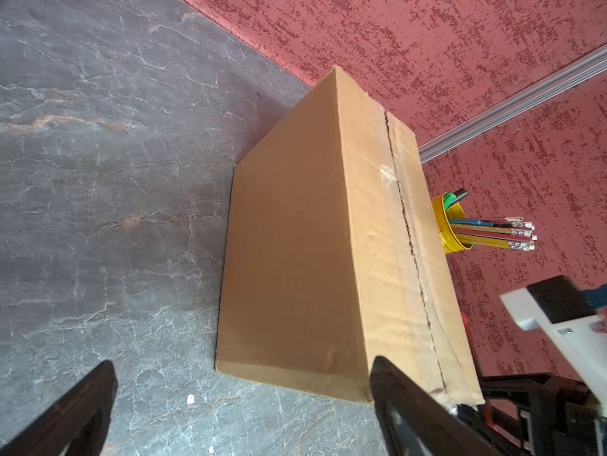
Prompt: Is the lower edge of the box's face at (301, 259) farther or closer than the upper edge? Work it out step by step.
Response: Normal (right, down, forward): [-0.71, -0.29, -0.64]
Result: closer

